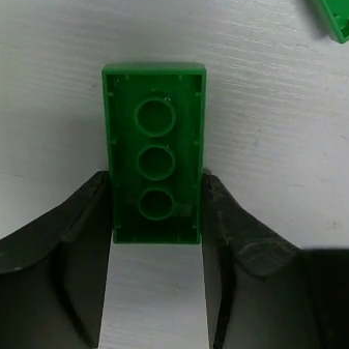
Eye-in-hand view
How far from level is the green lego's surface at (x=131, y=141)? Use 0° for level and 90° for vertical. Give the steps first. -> Normal (right, down, forward): (-0.01, 0.43, -0.90)
Up: (0.00, 0.46, -0.89)
Result: 2°
